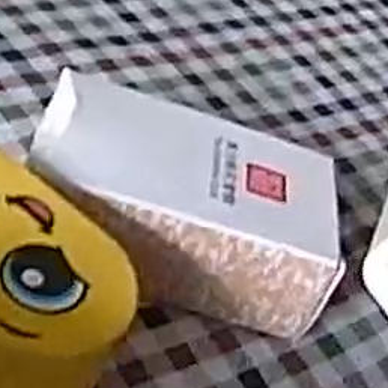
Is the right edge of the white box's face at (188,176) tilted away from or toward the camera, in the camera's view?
Away from the camera.

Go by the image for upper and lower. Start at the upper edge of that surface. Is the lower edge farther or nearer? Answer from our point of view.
Nearer.

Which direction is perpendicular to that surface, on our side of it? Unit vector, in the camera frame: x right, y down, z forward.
x=0.33, y=-0.72, z=-0.61

